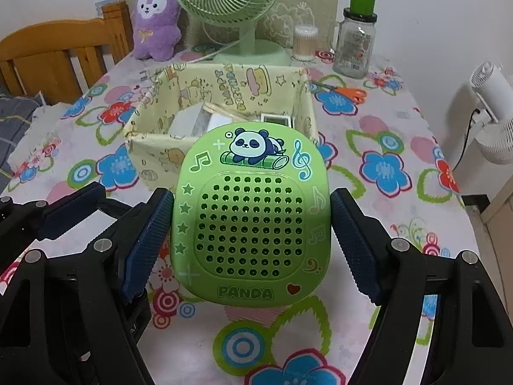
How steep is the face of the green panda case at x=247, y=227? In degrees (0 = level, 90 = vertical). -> 18°
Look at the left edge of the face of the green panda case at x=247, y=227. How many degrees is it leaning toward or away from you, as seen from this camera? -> away from me by 2°
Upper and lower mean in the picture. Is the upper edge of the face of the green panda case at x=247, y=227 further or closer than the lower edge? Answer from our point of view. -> further
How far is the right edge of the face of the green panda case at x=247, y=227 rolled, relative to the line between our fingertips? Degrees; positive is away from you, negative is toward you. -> -2
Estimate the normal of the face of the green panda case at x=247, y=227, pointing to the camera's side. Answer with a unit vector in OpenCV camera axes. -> [-0.01, -0.30, -0.95]
